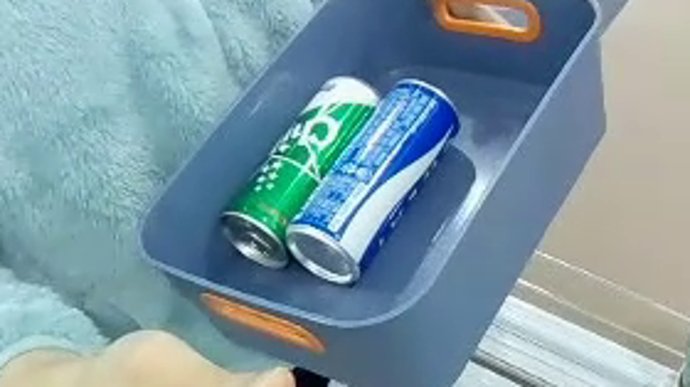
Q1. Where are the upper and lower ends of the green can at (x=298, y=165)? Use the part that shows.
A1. (x=361, y=80) and (x=236, y=251)

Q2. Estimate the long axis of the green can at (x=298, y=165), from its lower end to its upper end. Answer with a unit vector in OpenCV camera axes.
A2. x=0.51, y=-0.74, z=0.44

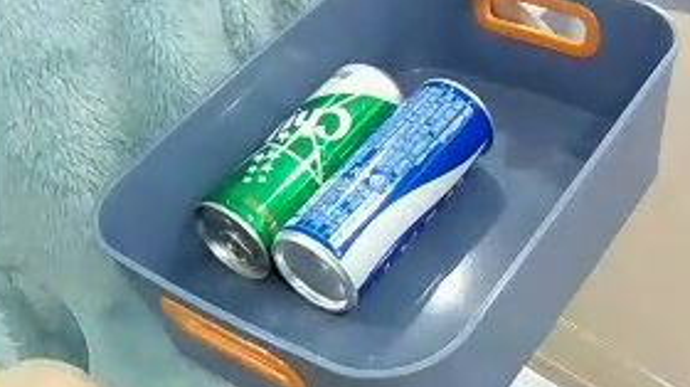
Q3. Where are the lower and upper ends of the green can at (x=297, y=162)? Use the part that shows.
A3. (x=212, y=253) and (x=384, y=71)

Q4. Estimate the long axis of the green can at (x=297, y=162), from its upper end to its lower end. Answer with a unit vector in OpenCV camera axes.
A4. x=-0.58, y=0.65, z=-0.48

